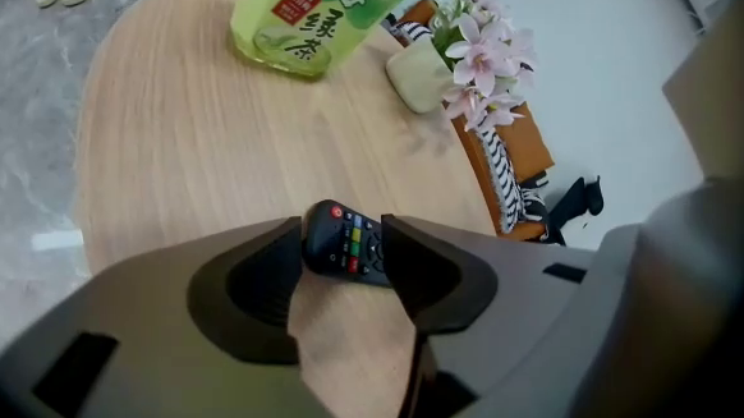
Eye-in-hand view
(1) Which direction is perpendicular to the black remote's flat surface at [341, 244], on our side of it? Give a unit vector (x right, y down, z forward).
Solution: x=0.63, y=-0.17, z=-0.76
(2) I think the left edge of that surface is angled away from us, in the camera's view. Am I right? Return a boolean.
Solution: false
